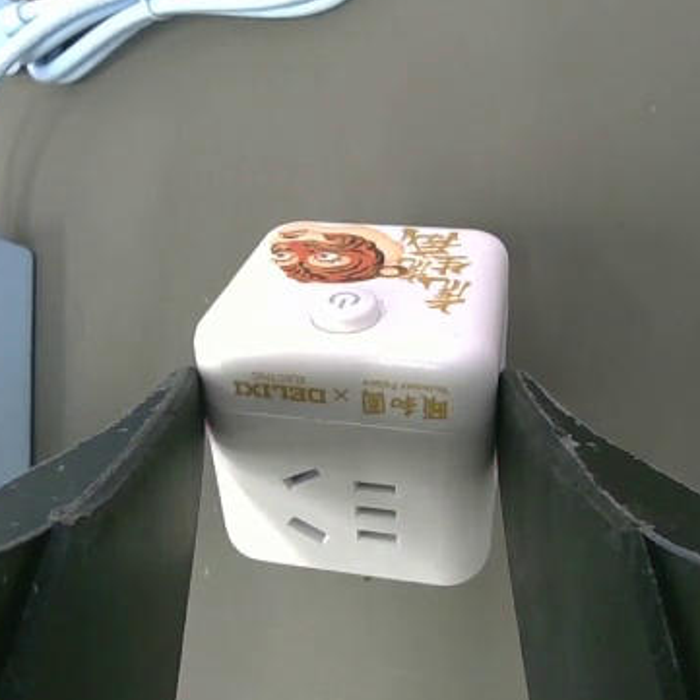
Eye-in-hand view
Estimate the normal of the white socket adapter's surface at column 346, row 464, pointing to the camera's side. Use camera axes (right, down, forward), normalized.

x=-0.24, y=0.60, z=-0.77

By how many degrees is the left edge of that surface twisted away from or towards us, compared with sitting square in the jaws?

away by 13 deg

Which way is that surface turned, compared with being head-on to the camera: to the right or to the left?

left

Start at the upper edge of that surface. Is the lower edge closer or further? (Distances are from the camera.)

further

